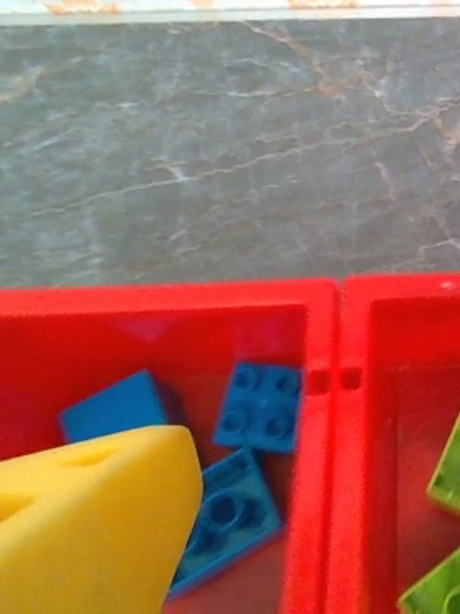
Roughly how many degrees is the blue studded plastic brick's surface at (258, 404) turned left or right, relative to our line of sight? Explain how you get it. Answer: Normal (right, down, forward): [-0.30, -0.25, -0.92]
Result: left by 16 deg
